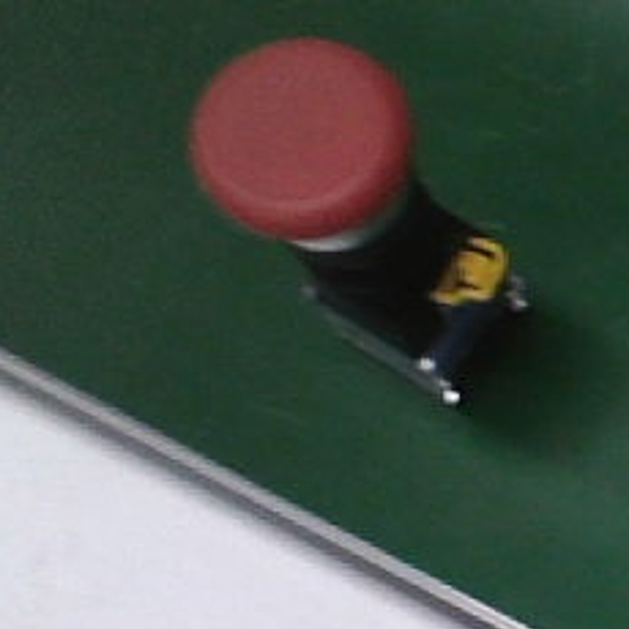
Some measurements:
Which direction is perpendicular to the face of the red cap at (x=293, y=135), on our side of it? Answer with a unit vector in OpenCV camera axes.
x=-0.33, y=-0.34, z=-0.88
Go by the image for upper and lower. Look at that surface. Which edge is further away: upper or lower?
the upper edge
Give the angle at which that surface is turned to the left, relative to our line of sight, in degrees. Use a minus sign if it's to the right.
22
